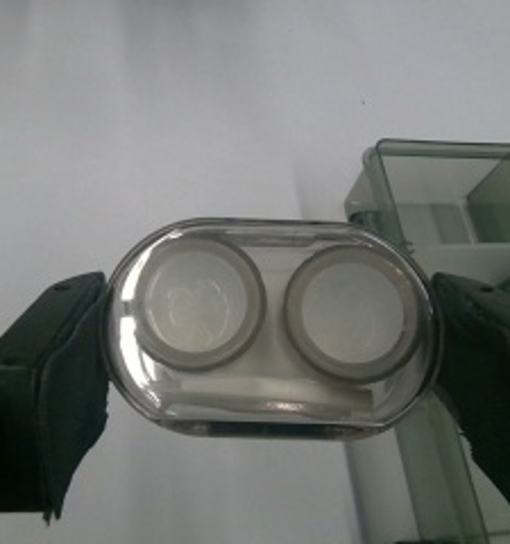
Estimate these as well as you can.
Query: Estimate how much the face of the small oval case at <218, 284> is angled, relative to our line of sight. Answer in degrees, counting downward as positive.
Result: -11
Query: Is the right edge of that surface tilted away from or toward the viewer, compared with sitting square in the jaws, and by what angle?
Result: 0°
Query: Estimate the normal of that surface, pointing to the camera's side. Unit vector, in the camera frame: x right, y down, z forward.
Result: x=0.06, y=-0.22, z=-0.97
